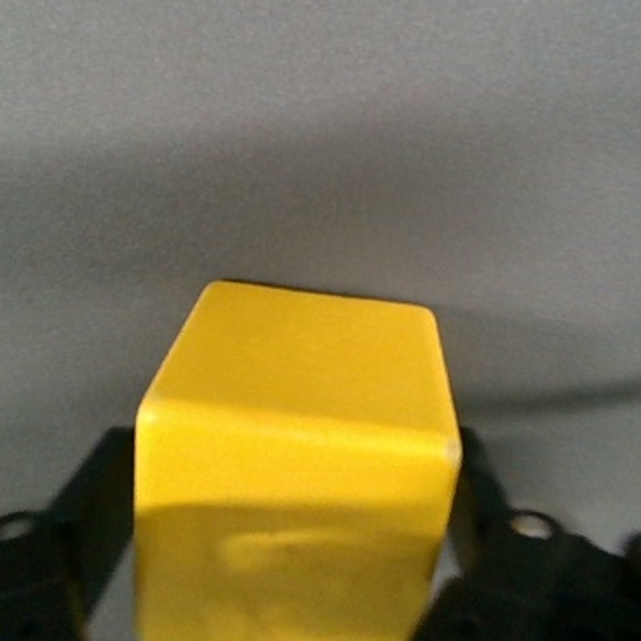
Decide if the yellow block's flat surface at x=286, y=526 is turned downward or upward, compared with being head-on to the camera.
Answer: Downward.
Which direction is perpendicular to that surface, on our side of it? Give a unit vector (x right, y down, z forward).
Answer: [-0.05, 0.43, -0.90]
